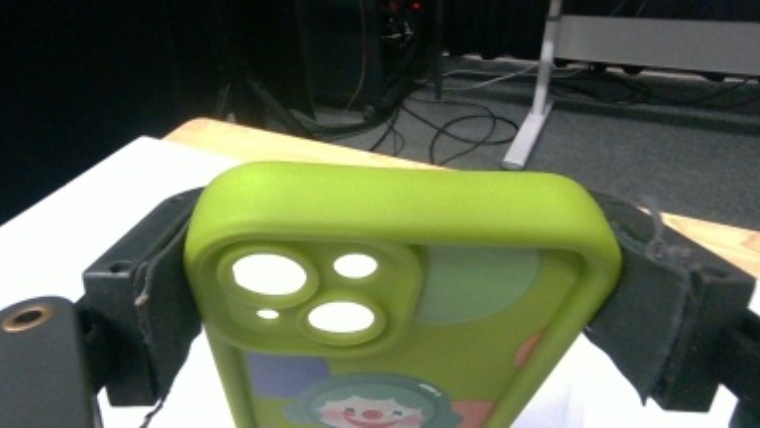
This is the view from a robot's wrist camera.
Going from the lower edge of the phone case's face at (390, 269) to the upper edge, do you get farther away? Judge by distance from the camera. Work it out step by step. Normal (right, down, forward): x=0.07, y=0.66, z=-0.75
Result: nope
